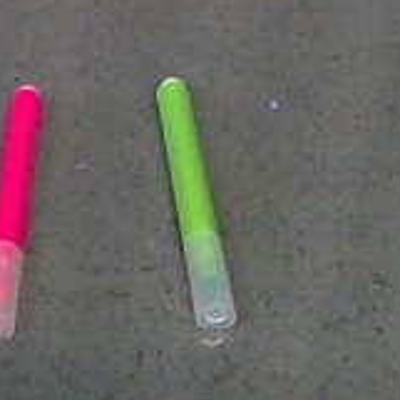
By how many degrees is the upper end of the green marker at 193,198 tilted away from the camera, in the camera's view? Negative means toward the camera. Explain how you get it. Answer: Ends: upper 169,78; lower 218,328
Axis, lower to upper (right, down, forward): (-0.13, -0.73, 0.67)
Result: 43
